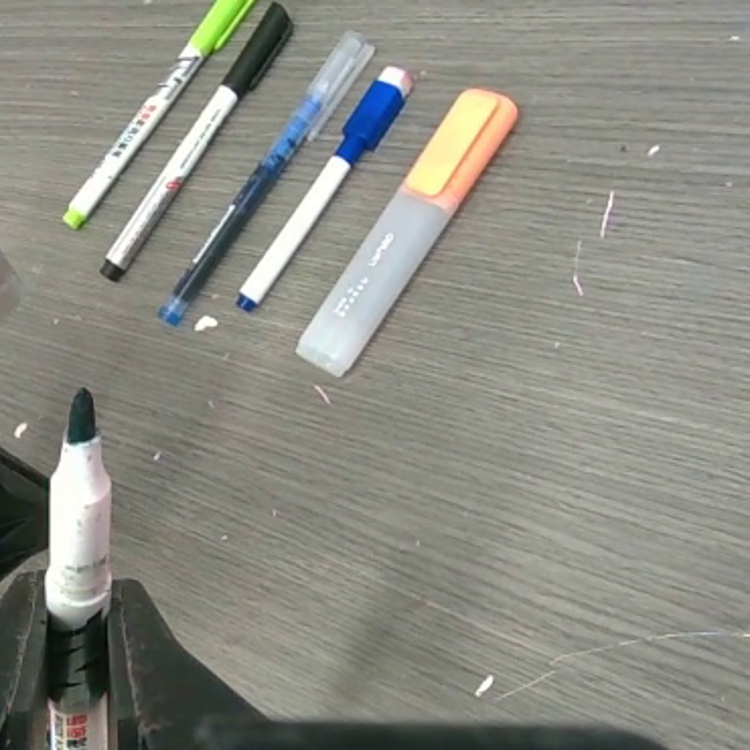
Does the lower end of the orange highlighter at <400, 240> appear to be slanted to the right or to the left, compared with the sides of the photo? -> Left.
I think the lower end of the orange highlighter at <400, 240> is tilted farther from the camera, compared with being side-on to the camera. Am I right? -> Nope.
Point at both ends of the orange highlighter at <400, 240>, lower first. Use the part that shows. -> <316, 366> and <499, 93>
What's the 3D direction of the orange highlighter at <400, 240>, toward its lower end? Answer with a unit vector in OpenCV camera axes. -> [-0.54, 0.83, -0.10]
